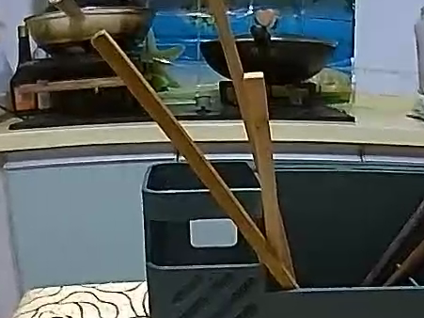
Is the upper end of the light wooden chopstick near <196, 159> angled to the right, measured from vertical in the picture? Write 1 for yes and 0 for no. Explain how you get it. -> Ends: upper <95, 33>; lower <292, 289>
Result: 0
